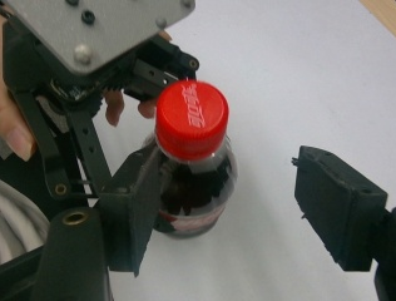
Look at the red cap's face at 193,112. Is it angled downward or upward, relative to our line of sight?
up
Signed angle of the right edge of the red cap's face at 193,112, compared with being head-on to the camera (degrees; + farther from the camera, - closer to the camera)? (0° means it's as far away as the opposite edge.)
5
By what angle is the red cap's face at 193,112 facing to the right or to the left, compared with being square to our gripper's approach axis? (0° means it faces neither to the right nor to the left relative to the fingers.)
7° right
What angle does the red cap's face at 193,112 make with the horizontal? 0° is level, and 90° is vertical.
5°
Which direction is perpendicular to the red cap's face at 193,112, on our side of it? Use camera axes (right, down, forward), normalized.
x=0.08, y=-0.38, z=-0.92
